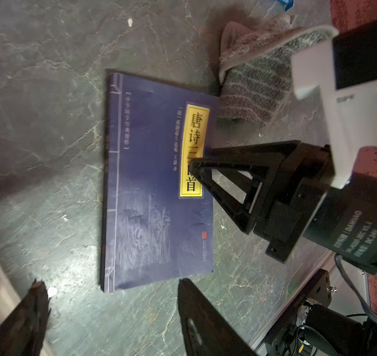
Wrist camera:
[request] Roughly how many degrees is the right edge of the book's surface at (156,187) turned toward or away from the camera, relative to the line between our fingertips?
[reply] 24° away from the camera
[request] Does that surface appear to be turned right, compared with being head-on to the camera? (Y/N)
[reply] Y
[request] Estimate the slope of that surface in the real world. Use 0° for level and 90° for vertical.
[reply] 1°
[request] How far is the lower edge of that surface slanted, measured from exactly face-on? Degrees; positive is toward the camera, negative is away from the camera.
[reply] -6
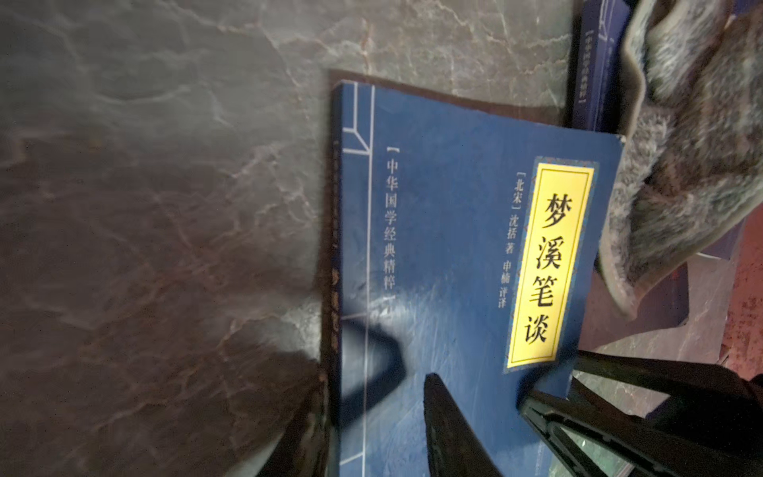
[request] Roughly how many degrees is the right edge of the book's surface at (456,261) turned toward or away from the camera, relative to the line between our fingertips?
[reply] 23° away from the camera
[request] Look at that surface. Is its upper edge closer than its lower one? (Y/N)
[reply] Y
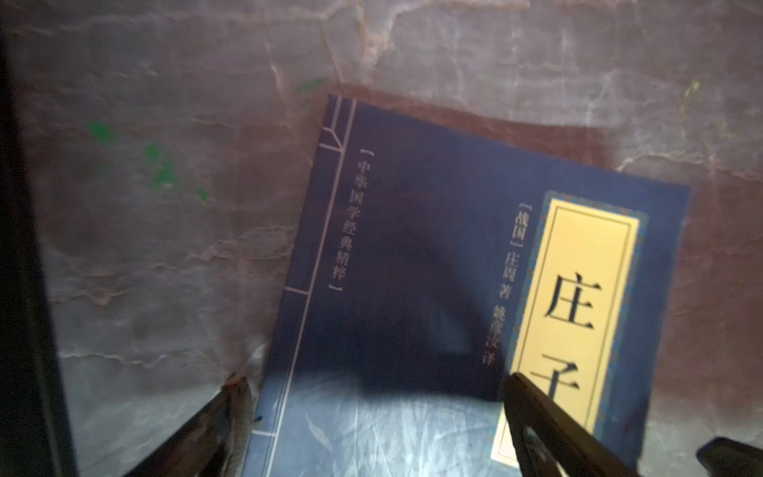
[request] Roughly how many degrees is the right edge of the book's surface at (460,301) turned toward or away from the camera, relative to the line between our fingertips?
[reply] 2° toward the camera
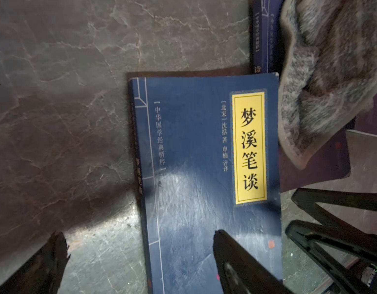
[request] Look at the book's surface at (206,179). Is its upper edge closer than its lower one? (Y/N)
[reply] Y
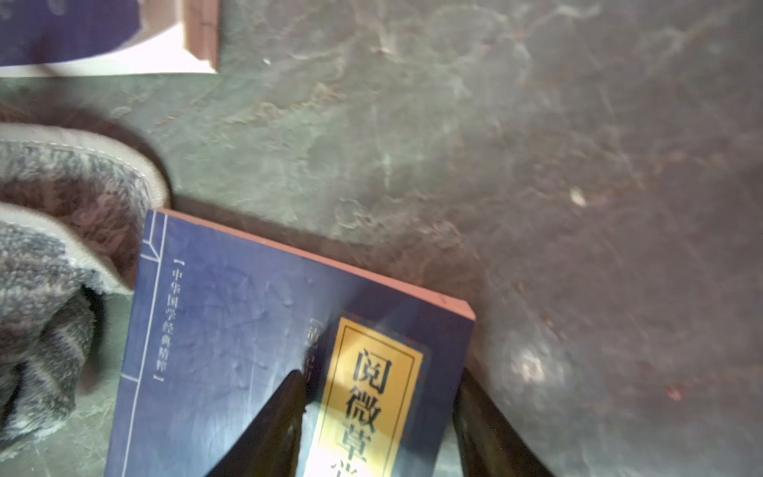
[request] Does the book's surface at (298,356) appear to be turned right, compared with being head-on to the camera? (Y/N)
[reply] N
